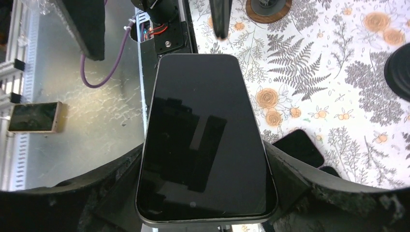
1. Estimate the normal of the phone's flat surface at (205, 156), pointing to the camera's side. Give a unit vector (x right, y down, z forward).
[0.02, -0.66, -0.75]
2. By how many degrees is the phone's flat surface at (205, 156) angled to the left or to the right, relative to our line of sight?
1° right
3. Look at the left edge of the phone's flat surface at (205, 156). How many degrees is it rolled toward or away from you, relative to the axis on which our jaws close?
2° toward
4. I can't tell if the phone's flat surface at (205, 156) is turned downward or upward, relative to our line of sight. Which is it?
Up
